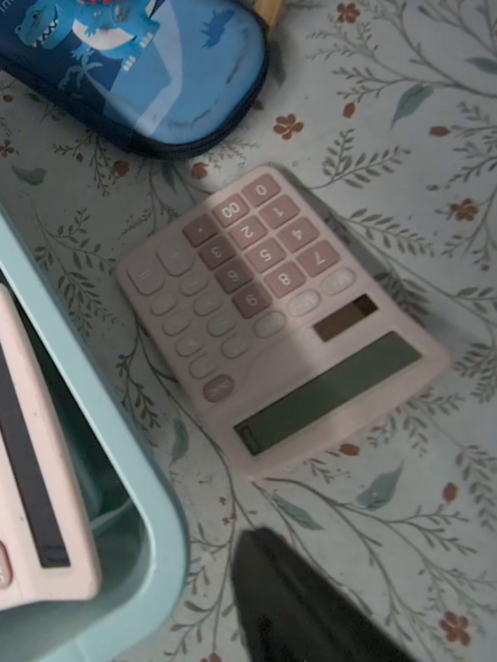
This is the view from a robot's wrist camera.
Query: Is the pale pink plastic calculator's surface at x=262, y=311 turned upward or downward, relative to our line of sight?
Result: up
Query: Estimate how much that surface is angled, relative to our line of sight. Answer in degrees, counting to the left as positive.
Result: -7
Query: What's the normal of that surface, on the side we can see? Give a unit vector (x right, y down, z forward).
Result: x=0.09, y=-0.18, z=-0.98
